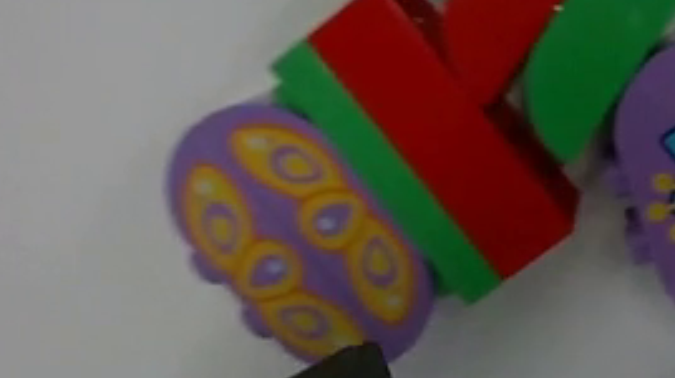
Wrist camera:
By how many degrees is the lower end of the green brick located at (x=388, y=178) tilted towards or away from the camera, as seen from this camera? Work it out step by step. Ends: lower (x=485, y=295); upper (x=284, y=54)
Axis, upper to lower (right, down, forward): (0.63, 0.78, 0.01)
Result: Away from the camera by 2°
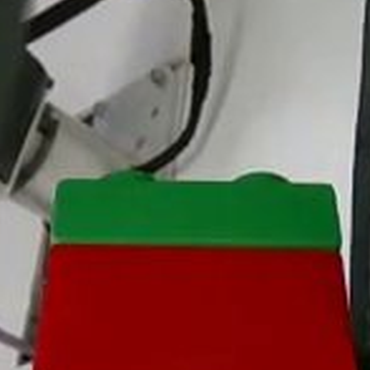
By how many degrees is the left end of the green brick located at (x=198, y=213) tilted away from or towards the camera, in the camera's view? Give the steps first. Ends: left (x=54, y=211); right (x=341, y=216)
Axis, right to left (right, down, forward): (-1.00, -0.02, -0.01)
Result: Towards the camera by 1°
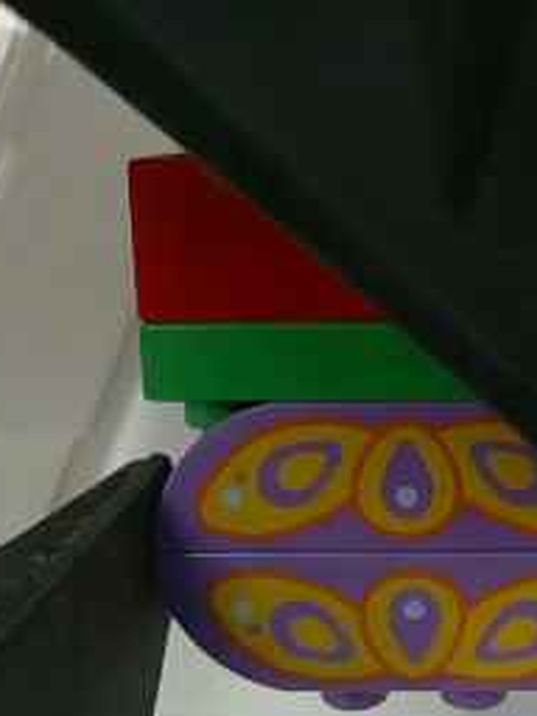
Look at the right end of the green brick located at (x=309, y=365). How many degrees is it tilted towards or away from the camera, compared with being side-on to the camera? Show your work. Ends: right (x=472, y=371); left (x=140, y=359)
Axis, left to right (right, down, forward): (0.92, 0.03, -0.40)
Result: Towards the camera by 22°
